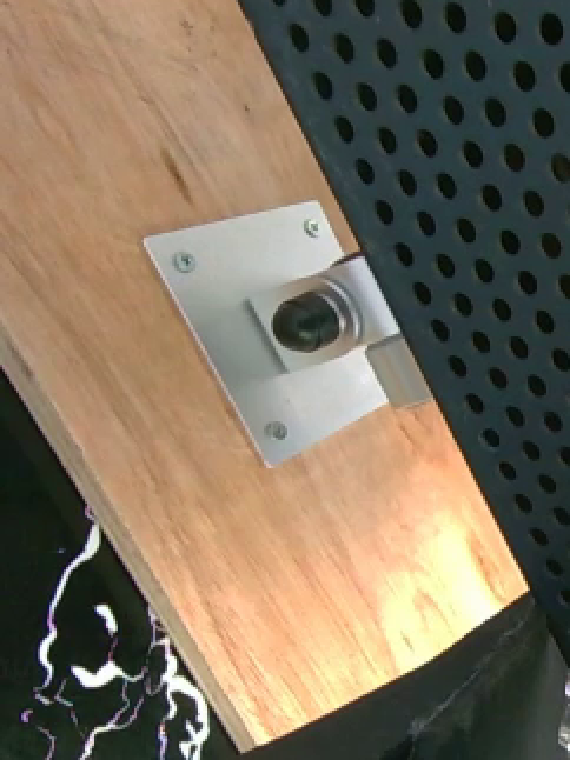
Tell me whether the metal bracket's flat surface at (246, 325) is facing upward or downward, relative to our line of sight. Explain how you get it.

Normal (right, down, forward): (0.64, -0.27, -0.72)
Result: up

